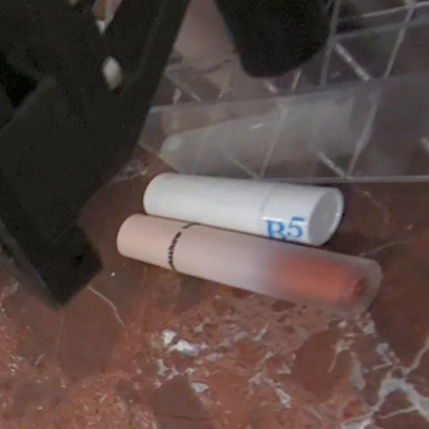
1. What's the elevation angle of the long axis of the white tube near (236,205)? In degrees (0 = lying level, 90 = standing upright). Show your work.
Ends: right (340,221); left (145,191)
Axis, left to right (right, down, forward): (0.80, 0.20, -0.56)
Up: (-0.46, -0.36, -0.81)
Result: 1°.
